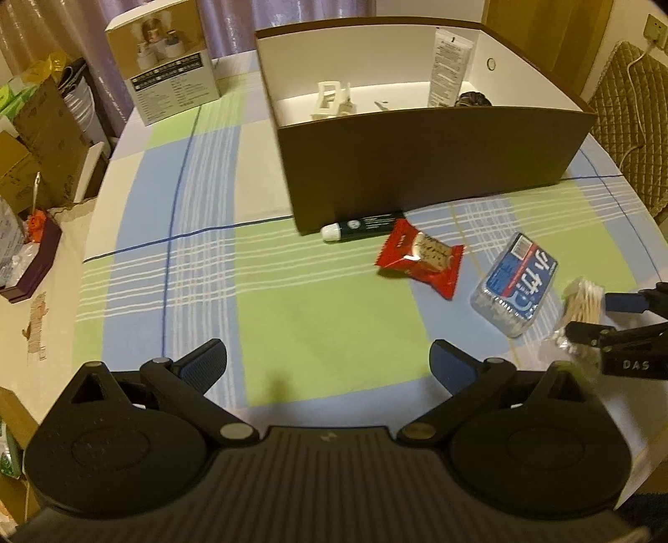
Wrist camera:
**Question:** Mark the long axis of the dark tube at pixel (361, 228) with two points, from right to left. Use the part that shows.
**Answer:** (402, 220) and (321, 236)

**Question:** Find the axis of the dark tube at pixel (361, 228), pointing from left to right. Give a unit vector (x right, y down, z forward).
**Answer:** (0.96, -0.22, 0.16)

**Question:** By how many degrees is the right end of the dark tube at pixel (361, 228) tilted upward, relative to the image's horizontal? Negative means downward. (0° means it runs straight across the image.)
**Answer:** 11

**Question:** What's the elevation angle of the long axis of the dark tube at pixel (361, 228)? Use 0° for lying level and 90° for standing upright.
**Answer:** 4°

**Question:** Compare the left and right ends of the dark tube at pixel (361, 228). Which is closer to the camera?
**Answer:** Left

